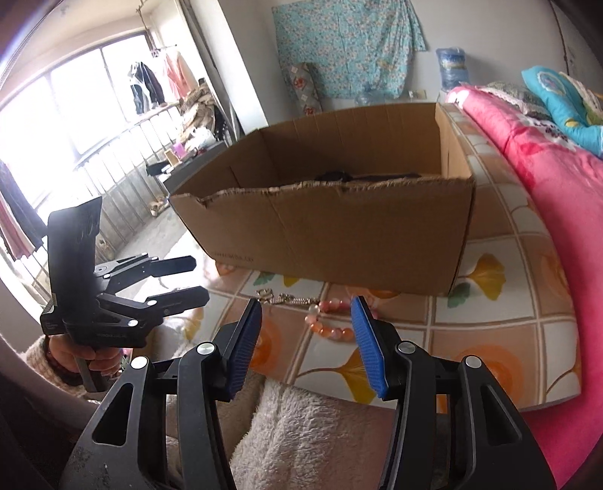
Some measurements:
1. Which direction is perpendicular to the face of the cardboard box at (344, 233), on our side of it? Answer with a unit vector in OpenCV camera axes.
(-0.38, 0.74, -0.55)
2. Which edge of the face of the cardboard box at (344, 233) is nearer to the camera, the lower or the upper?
the upper edge
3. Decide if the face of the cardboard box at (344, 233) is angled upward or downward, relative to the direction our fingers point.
downward
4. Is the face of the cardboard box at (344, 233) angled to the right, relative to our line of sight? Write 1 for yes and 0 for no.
0
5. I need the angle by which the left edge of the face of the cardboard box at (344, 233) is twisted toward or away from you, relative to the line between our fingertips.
22 degrees away from me
